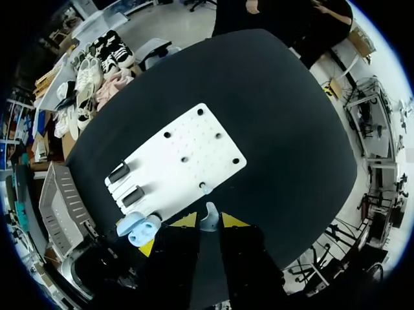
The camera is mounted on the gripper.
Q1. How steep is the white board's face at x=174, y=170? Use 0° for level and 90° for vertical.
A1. 0 degrees

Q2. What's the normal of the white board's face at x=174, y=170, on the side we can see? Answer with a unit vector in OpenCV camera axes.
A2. (0.01, -0.05, -1.00)

